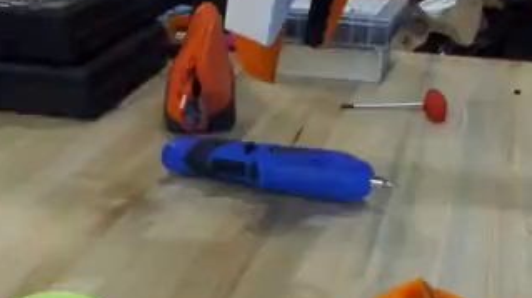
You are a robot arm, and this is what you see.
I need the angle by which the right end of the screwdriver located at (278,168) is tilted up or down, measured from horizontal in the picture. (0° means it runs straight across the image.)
9° down
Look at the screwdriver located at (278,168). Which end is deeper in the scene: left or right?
Left
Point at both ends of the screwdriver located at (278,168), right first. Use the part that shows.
(392,186) and (162,150)
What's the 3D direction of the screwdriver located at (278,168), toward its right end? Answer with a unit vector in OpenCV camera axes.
[0.92, 0.13, -0.36]
